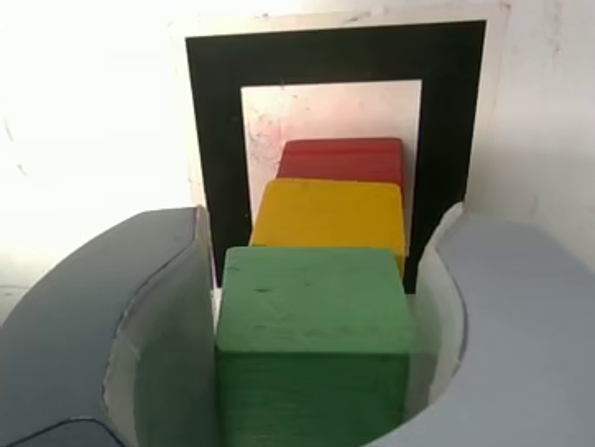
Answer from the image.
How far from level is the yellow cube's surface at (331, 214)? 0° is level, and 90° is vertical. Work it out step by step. Normal (right, down, forward): (-0.01, -0.83, -0.56)
Up: (-0.09, 0.50, -0.86)
Result: 86 degrees
